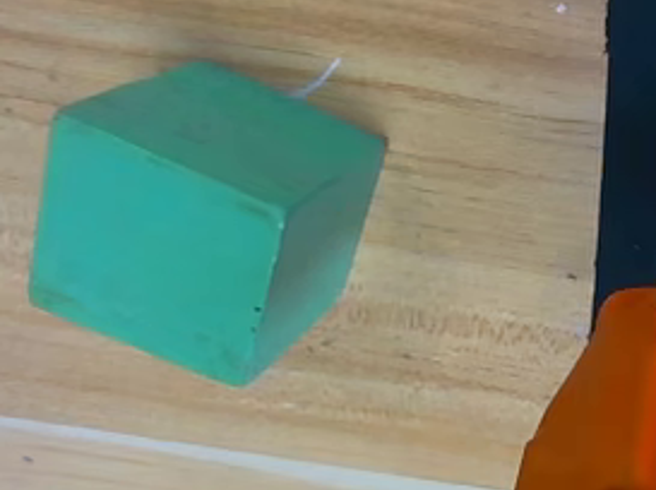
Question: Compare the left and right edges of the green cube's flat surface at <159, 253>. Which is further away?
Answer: The left edge

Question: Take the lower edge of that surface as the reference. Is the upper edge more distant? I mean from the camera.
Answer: Nope

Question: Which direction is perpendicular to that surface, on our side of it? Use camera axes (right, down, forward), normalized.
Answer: (-0.43, 0.37, -0.82)

